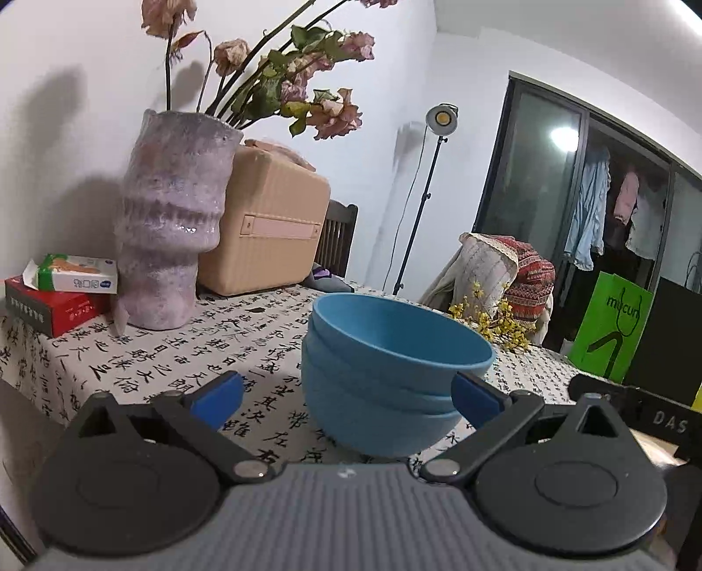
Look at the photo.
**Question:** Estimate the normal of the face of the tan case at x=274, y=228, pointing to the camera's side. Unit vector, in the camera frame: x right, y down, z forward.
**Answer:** [0.90, 0.33, -0.29]

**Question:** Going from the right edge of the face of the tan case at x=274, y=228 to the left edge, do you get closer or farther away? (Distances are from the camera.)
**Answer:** closer

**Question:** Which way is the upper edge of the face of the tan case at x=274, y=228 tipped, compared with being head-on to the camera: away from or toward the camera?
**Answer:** toward

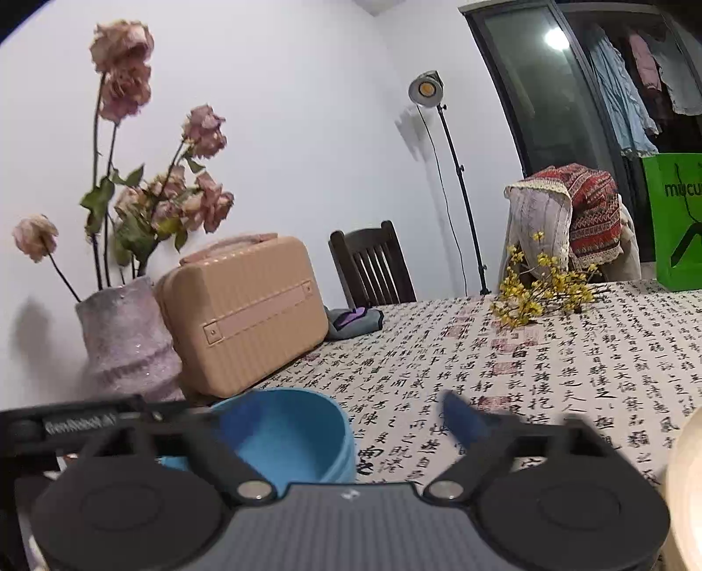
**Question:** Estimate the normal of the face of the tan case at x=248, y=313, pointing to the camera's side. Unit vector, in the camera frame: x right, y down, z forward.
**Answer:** [0.78, -0.12, -0.61]

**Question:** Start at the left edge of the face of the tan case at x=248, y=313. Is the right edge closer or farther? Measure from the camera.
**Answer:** farther

